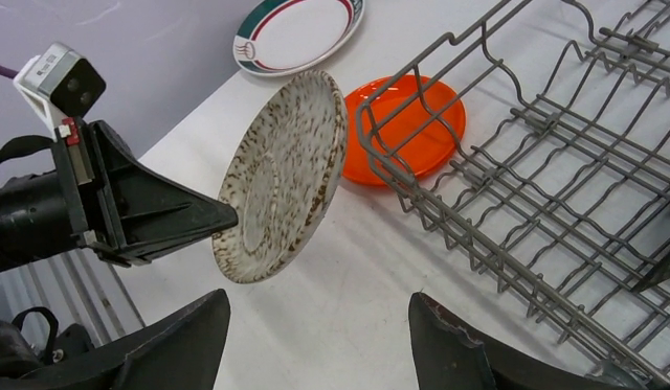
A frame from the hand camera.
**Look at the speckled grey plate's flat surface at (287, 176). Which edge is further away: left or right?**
left

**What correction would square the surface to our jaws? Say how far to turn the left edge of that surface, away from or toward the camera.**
turn it 62° toward the camera

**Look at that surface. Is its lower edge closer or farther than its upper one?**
closer

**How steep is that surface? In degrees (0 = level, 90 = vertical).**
43°

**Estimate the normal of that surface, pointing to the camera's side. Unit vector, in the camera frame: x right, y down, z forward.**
[-0.88, -0.19, -0.44]

